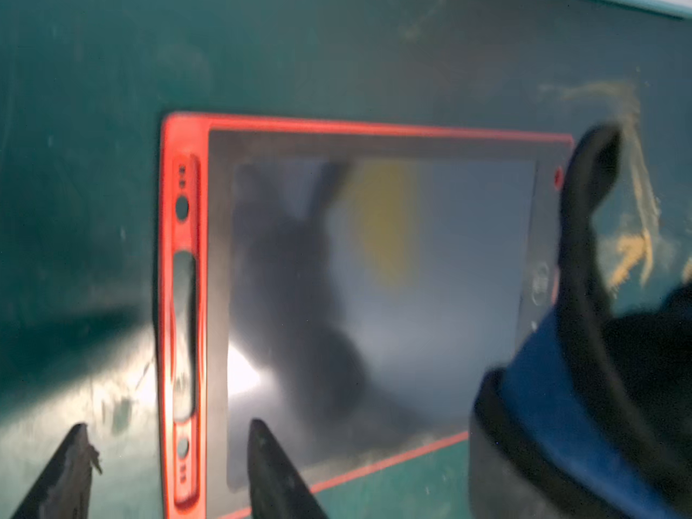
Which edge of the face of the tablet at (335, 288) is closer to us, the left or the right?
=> The left edge.
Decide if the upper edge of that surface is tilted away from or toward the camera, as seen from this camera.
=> Toward the camera.
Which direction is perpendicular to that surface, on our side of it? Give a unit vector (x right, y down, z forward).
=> x=0.70, y=0.21, z=-0.68
